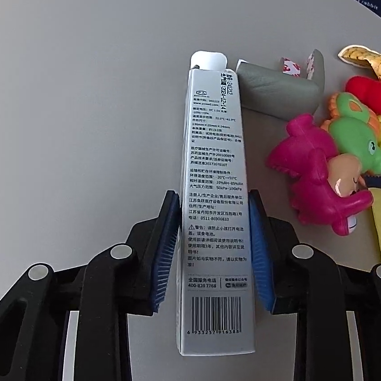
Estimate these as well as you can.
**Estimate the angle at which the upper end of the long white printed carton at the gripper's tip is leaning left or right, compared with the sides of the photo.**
1° right

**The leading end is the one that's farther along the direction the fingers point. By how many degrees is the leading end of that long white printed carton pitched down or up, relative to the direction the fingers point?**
39° up

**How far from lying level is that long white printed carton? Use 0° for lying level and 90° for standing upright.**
0°

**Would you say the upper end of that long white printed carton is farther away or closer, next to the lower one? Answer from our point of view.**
farther away

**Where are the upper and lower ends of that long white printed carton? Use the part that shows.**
x=216, y=54 and x=212, y=357

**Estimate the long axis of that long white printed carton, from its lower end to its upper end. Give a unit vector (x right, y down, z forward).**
x=0.05, y=-0.90, z=0.42

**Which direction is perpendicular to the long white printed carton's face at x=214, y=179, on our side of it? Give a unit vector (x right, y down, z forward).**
x=0.08, y=-0.41, z=-0.91

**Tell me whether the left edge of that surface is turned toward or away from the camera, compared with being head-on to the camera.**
toward

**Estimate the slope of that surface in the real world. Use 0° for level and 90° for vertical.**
2°

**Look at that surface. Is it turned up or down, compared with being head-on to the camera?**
up

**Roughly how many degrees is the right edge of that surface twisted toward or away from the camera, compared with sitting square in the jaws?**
8° away

